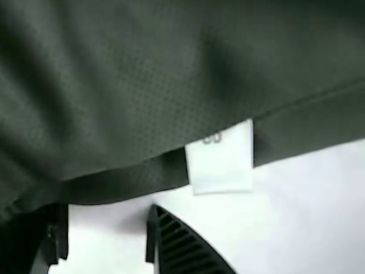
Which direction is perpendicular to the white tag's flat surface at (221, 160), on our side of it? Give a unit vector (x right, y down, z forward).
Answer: x=0.24, y=0.31, z=-0.92
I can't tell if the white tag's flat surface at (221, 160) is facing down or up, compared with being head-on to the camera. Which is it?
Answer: down
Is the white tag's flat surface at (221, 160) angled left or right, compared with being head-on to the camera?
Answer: right
